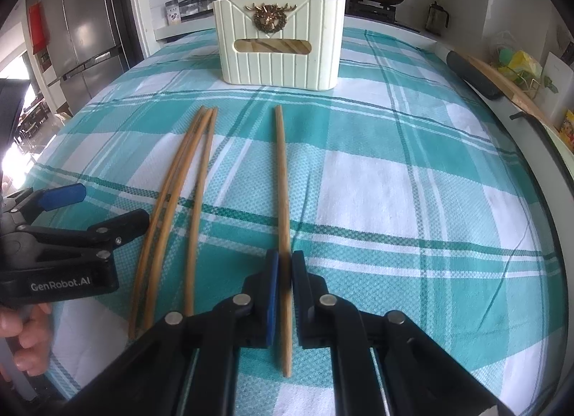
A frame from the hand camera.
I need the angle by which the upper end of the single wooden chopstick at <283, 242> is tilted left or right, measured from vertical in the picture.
2° left

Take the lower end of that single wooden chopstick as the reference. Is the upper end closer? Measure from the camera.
no

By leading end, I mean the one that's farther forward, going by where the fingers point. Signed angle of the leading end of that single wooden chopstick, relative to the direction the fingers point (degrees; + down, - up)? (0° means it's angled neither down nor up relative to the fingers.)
-39

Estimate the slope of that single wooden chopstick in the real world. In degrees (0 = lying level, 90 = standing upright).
1°

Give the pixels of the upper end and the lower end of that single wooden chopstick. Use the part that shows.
<279, 105> and <288, 377>

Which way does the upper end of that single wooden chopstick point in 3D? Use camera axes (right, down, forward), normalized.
x=-0.04, y=-0.83, z=0.55

